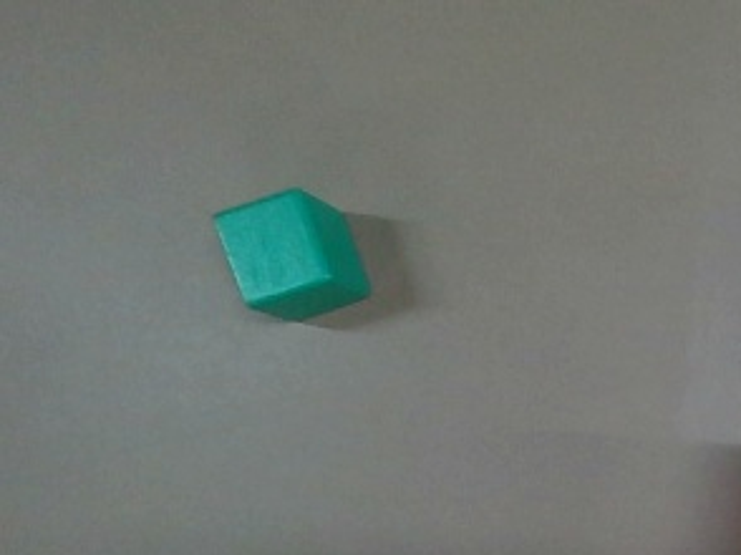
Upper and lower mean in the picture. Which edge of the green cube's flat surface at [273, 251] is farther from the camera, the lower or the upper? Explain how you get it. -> Normal (right, down, forward): x=-0.42, y=-0.18, z=-0.89
Result: Upper.
